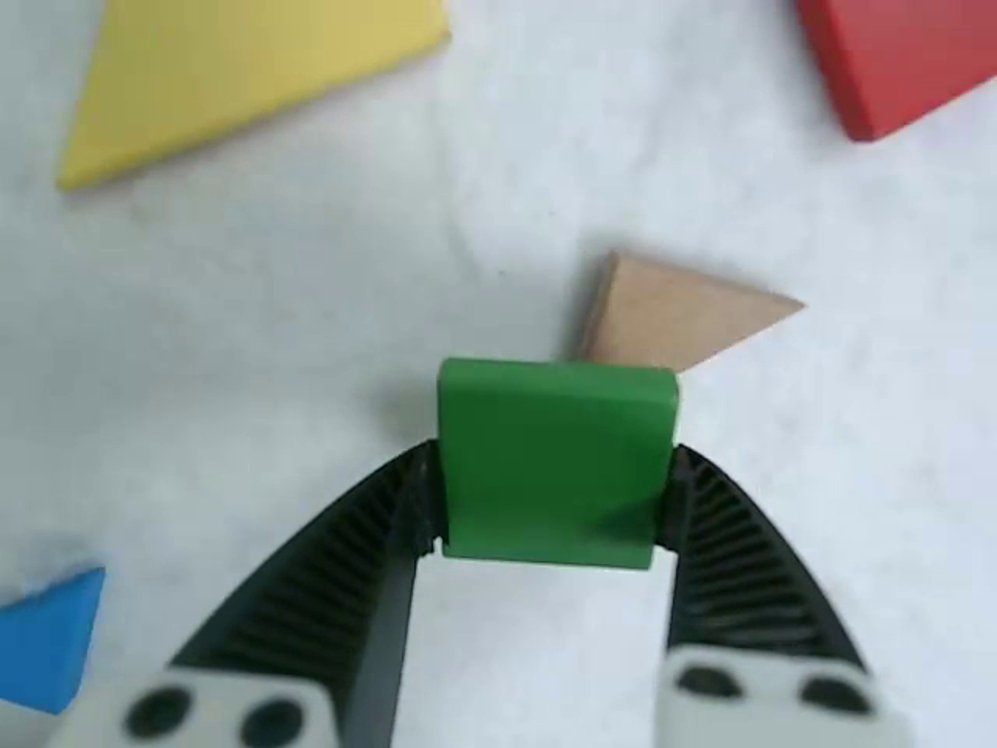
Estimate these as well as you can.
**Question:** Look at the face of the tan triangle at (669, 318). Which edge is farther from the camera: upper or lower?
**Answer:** lower

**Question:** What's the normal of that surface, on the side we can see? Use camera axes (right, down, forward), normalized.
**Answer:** [-0.01, 0.31, -0.95]

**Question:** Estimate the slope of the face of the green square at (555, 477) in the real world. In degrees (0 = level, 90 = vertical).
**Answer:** 11 degrees

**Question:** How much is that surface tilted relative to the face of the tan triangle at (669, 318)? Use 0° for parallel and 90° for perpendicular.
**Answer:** 11 degrees

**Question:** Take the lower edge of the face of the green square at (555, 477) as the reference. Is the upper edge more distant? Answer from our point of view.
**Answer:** no

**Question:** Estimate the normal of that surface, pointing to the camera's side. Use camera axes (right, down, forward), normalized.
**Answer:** [-0.12, 0.45, -0.88]

